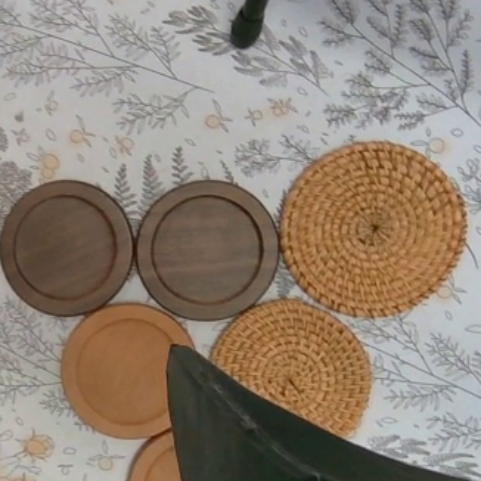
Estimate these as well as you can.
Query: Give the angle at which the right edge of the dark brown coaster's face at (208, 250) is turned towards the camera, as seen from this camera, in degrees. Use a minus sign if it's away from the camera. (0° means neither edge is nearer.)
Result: -5
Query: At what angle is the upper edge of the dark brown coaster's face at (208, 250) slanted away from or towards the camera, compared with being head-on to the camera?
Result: 0 degrees
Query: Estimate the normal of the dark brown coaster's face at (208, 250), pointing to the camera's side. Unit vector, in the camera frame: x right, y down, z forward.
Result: (0.13, -0.02, -0.99)
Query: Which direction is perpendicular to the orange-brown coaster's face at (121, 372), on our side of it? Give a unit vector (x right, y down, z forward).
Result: (0.13, -0.03, -0.99)
